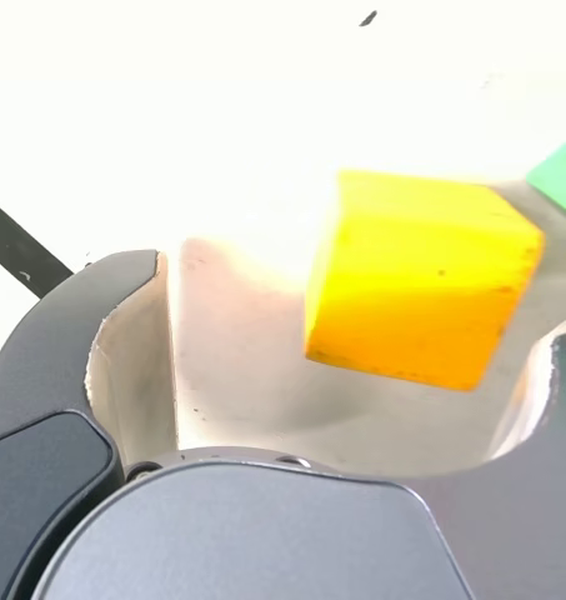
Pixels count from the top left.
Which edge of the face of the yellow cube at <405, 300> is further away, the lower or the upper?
the lower edge
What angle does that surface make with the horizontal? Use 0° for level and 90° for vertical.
2°
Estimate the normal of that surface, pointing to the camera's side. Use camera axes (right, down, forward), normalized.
[-0.04, 0.44, -0.90]
